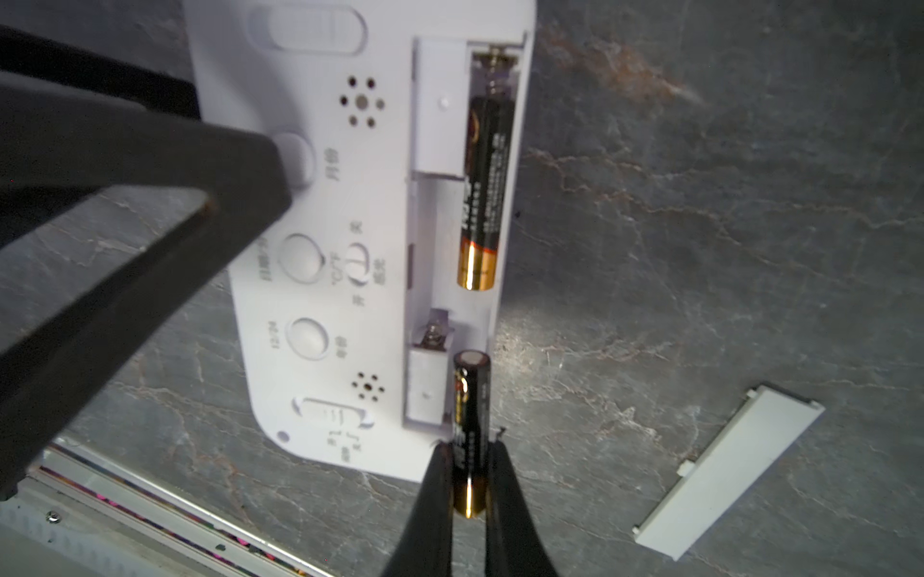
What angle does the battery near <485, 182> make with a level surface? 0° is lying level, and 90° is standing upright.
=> 2°
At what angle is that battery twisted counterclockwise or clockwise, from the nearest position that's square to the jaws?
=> Clockwise by 4°
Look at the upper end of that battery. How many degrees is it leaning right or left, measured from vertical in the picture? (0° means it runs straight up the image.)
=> Right by 5°
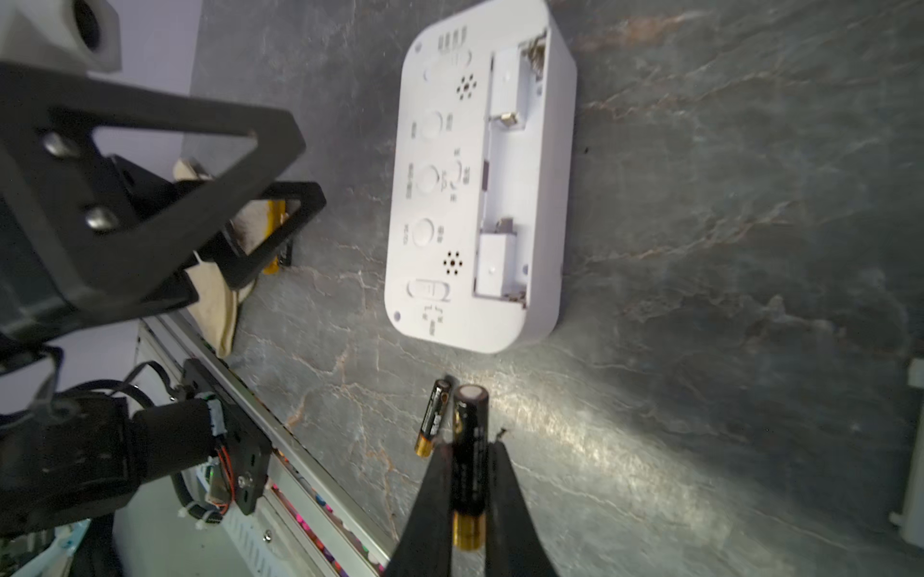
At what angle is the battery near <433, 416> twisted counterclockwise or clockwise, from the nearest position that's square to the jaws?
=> Clockwise by 20°
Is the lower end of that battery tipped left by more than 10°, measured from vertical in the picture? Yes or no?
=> Yes
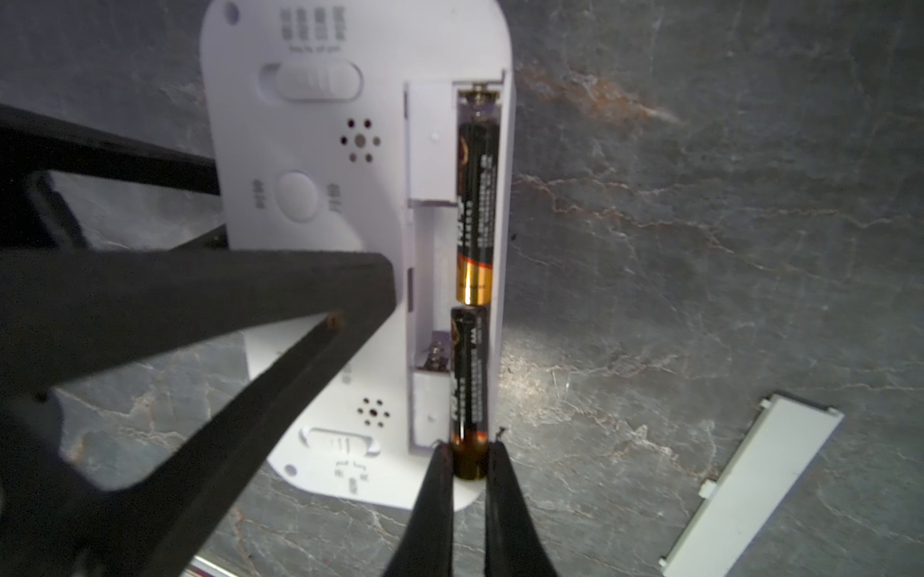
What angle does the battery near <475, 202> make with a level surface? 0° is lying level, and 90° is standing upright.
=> 7°
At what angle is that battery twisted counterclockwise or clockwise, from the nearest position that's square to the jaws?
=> Clockwise by 1°
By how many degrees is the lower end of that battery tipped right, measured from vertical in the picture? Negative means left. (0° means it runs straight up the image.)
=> -1
